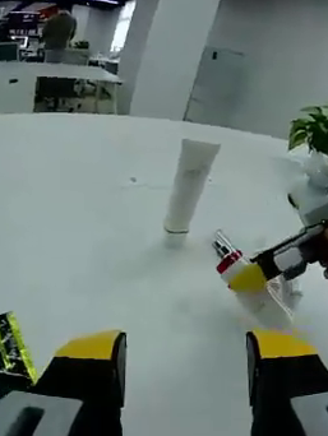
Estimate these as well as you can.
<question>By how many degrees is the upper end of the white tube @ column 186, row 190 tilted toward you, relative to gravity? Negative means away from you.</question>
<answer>-3</answer>
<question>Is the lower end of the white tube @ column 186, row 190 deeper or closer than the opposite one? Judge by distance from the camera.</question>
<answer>Deeper.</answer>
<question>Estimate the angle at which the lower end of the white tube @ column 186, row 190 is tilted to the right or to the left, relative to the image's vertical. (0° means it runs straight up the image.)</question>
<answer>To the left by 17°.</answer>
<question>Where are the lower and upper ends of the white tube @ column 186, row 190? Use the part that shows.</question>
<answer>column 171, row 242 and column 202, row 139</answer>
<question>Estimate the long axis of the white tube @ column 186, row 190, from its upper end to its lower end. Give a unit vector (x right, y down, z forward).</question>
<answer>[-0.22, 0.84, 0.50]</answer>
